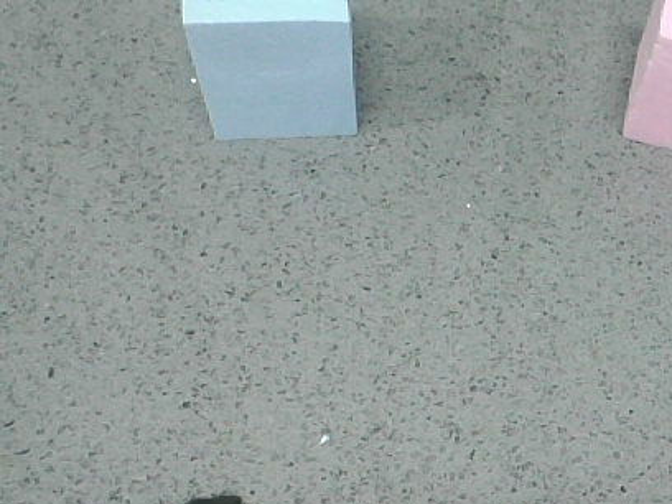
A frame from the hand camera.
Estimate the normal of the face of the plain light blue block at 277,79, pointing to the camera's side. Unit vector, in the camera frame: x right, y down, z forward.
[0.08, 0.81, -0.58]

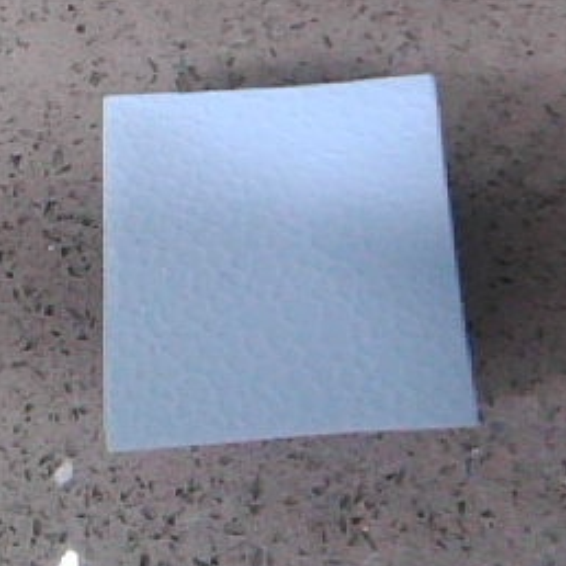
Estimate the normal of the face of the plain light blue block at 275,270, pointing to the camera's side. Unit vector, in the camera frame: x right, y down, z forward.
[-0.05, -0.09, -1.00]

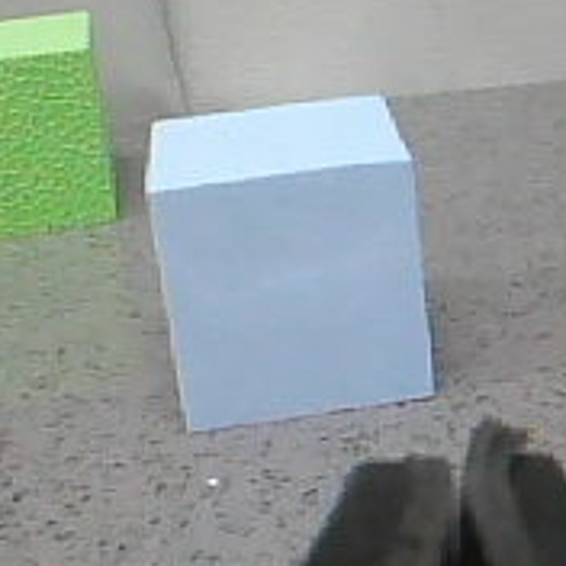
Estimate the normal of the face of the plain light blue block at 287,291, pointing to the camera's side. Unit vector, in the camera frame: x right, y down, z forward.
[0.06, 0.35, -0.94]

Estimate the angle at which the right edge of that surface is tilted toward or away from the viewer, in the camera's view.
away by 4 degrees

